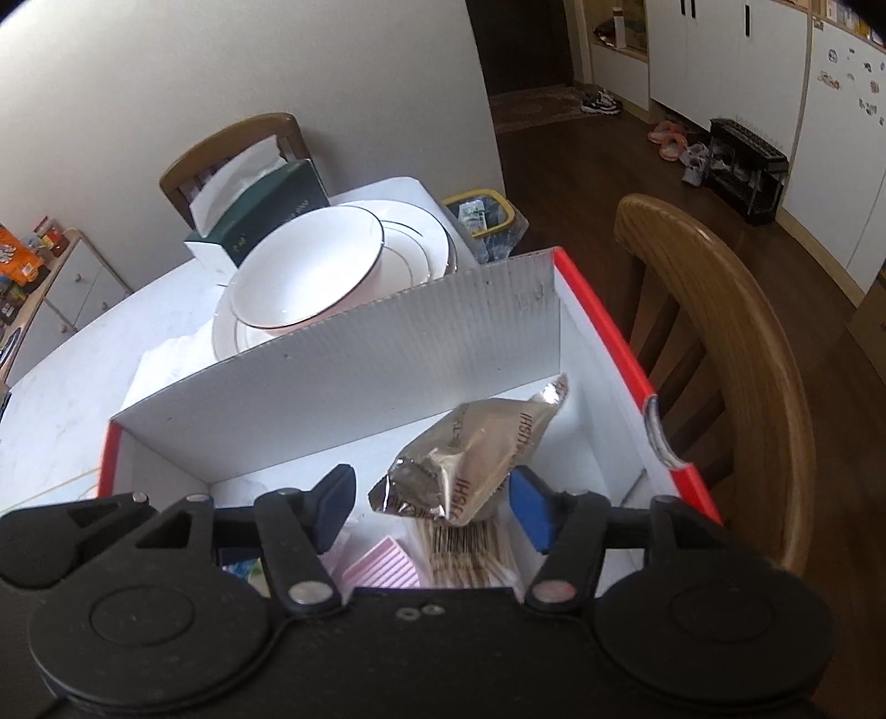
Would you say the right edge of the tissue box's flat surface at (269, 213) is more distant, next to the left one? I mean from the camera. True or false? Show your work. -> Normal (right, down, forward): [0.84, 0.20, -0.50]
Result: True
